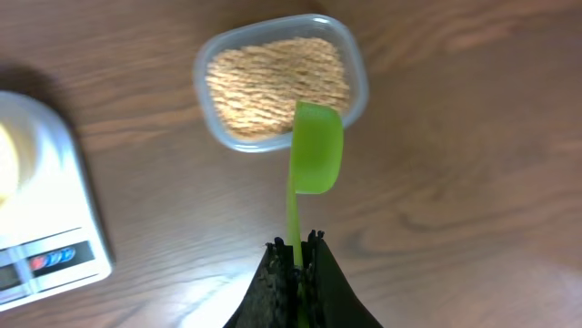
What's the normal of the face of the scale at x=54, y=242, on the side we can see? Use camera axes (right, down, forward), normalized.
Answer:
[0.17, 0.08, -0.98]
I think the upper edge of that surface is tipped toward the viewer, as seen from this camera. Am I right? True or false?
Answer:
true
